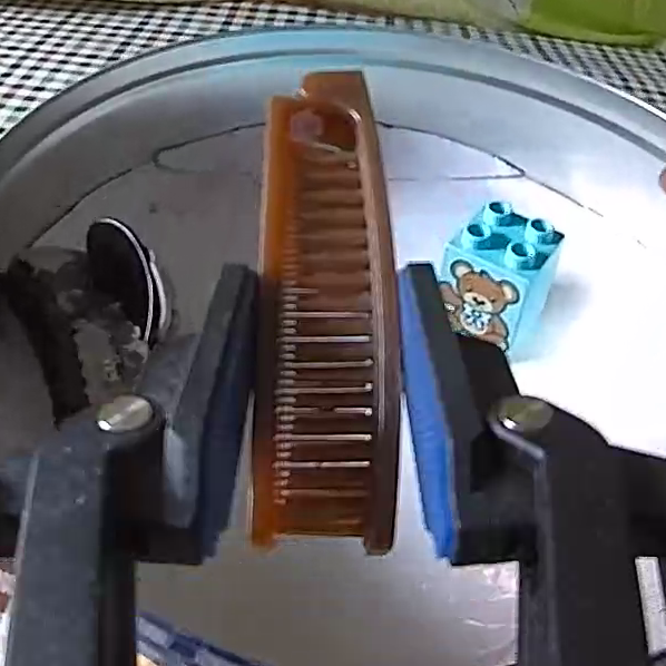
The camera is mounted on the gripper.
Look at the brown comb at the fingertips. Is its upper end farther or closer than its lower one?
Farther.
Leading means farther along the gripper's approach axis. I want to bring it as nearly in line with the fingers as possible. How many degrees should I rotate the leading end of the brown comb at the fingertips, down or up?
Turn it 37° down.
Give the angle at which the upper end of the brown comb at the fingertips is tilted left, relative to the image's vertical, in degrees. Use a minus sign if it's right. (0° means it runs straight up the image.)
-1
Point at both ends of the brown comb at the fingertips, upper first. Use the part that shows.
(331, 72) and (321, 552)
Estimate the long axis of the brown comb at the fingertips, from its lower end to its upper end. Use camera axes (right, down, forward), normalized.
(0.02, -0.95, 0.32)
